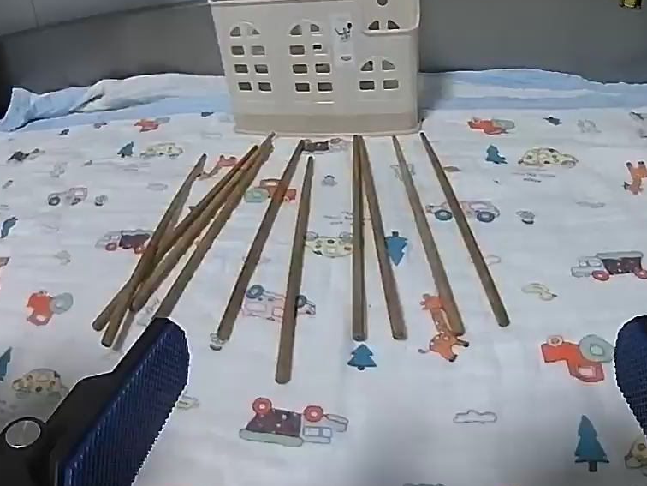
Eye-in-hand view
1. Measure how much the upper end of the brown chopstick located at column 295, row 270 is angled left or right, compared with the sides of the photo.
right by 7°
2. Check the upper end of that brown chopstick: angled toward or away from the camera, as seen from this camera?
away from the camera
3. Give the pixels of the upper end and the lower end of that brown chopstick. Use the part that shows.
column 311, row 156 and column 282, row 384
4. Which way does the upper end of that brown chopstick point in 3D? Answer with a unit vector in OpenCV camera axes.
x=0.06, y=-0.67, z=0.74
